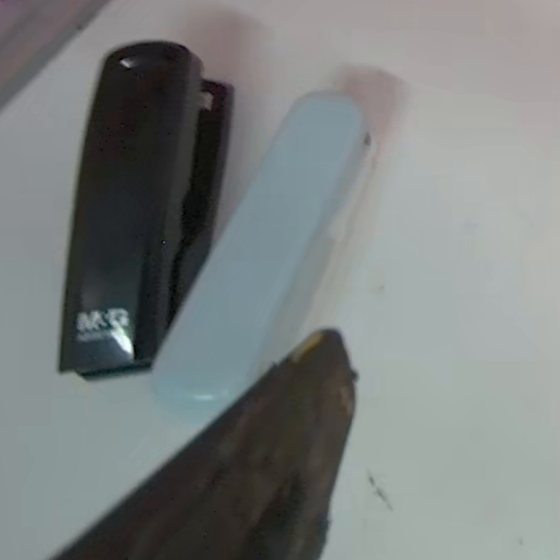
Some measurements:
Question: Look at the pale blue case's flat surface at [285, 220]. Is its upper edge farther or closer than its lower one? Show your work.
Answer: Normal (right, down, forward): (-0.04, -0.35, -0.93)
Result: Farther

